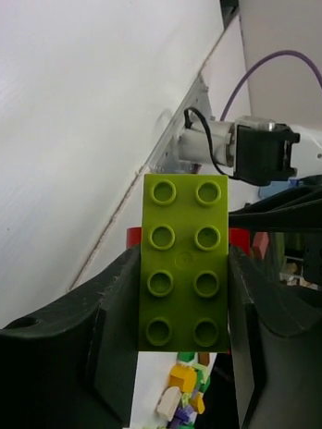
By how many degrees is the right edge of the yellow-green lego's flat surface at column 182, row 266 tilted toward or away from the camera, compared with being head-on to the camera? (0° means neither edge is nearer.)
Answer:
0 deg
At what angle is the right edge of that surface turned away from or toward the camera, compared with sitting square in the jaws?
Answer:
away by 2 deg
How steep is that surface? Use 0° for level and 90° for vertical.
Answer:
68 deg
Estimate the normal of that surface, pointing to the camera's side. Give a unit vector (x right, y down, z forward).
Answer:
[-0.07, -0.16, -0.98]
